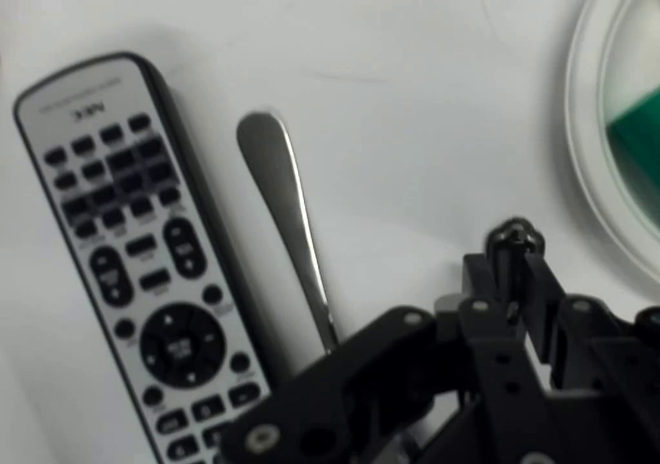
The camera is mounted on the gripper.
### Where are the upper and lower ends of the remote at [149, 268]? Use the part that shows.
[65, 59] and [225, 458]

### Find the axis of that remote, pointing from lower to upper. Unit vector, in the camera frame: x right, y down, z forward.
x=-0.35, y=-0.94, z=0.01

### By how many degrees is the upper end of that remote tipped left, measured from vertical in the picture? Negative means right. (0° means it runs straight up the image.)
22

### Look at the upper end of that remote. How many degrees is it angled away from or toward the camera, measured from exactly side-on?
4 deg away

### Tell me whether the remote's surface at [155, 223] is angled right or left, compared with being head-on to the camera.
left

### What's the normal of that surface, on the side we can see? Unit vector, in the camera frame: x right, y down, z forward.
x=-0.18, y=0.06, z=-0.98

